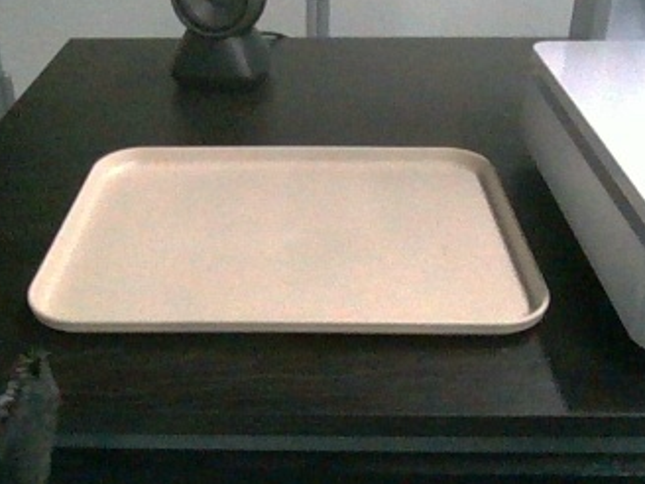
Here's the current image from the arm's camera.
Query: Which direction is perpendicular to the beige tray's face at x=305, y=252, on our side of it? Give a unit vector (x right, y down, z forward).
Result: x=-0.01, y=-0.84, z=-0.54
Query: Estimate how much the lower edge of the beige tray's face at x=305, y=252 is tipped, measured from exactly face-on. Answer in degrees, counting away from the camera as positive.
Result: -57
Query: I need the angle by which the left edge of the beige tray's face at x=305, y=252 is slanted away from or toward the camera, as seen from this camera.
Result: Away from the camera by 2°
